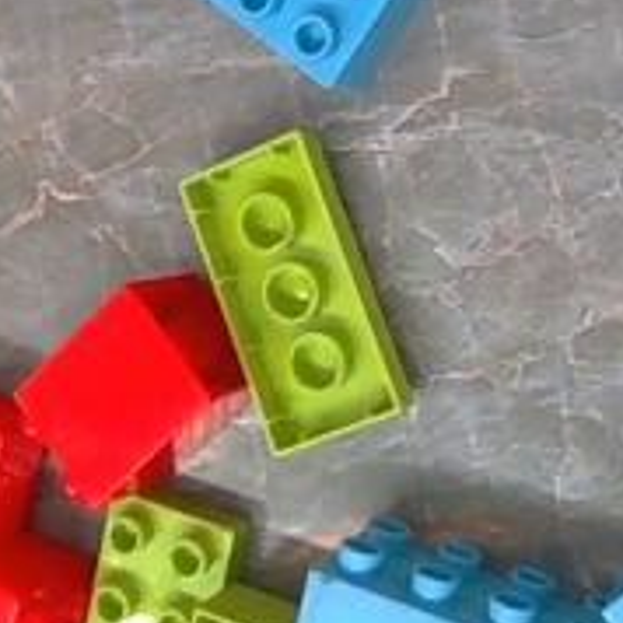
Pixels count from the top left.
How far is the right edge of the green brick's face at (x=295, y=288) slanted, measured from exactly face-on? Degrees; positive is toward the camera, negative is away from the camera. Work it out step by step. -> Normal (right, down, forward): x=-0.39, y=0.10, z=-0.92
Result: 23
